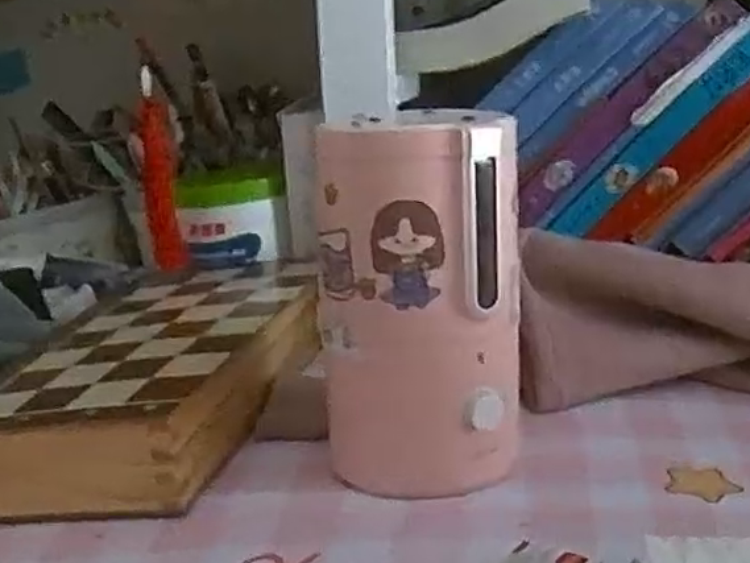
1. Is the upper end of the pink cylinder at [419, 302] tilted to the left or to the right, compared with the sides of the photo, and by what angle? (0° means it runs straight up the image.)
4° left
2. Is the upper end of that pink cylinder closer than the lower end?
yep
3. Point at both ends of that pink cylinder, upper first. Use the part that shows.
[408, 111] and [432, 496]
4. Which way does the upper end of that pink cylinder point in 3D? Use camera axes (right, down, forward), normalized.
[-0.09, -0.96, -0.25]
